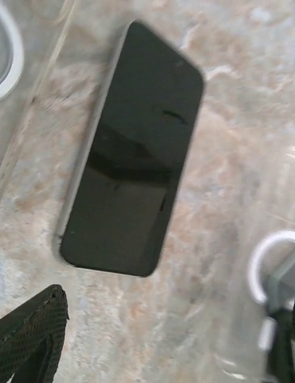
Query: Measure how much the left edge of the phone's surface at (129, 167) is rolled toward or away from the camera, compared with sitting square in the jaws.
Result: 43 degrees toward the camera.
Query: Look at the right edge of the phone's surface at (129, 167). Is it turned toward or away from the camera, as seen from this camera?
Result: Away from the camera.
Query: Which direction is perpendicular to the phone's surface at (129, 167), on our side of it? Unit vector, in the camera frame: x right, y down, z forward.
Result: [0.61, 0.07, -0.79]
